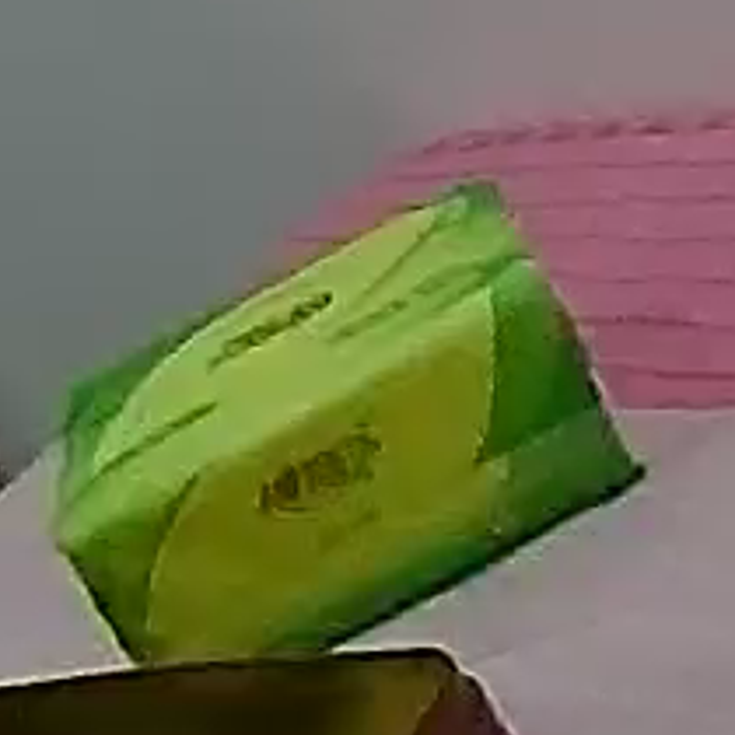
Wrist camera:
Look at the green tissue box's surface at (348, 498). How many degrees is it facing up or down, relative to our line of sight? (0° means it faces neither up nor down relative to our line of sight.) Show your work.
Normal (right, down, forward): x=0.07, y=0.31, z=-0.95
Result: 21° down.
